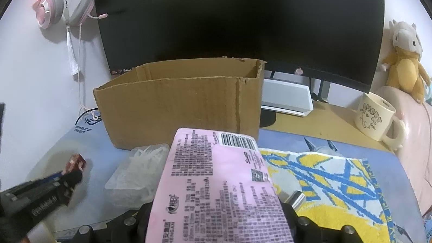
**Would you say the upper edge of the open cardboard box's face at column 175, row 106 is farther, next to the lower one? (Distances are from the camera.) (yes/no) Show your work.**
Normal (right, down, forward): x=-0.20, y=0.52, z=-0.83
Result: no

